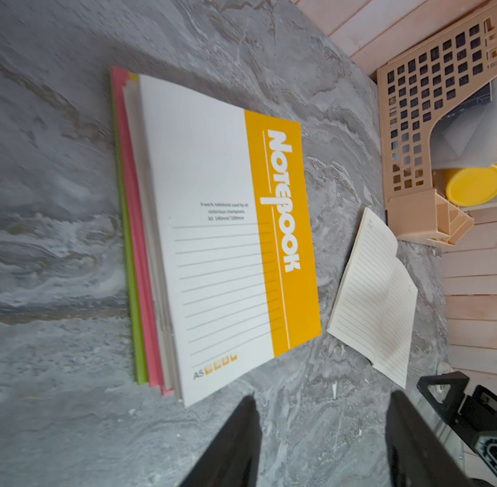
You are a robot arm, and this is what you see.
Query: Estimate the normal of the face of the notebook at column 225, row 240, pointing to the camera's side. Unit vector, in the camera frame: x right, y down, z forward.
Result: x=0.55, y=-0.07, z=-0.83
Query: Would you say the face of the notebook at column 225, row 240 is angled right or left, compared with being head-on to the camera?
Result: right
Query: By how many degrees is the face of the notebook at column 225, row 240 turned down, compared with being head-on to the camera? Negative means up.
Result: -5
